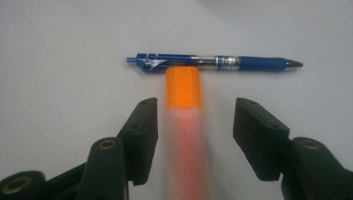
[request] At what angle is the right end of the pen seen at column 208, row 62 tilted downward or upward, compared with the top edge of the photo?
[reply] 2° down
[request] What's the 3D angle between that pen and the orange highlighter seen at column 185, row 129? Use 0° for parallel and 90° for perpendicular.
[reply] 87°
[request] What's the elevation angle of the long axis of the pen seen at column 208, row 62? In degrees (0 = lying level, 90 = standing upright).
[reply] 0°
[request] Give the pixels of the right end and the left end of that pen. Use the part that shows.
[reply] column 302, row 65 and column 126, row 60
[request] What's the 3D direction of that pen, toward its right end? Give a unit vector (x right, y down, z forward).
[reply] x=1.00, y=0.03, z=-0.01
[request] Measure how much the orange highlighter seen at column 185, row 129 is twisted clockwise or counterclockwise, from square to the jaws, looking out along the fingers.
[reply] 1° CCW
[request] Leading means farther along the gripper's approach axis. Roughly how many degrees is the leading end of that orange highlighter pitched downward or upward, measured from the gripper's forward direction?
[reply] 53° up
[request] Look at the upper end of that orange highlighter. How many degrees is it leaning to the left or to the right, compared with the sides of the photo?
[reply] 2° left
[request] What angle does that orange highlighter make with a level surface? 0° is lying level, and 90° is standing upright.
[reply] 5°
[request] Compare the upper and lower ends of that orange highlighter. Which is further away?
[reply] upper
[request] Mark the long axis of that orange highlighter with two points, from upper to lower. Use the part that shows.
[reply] column 183, row 66 and column 187, row 199
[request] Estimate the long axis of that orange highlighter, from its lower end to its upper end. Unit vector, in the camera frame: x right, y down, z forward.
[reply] x=-0.02, y=-0.94, z=0.33
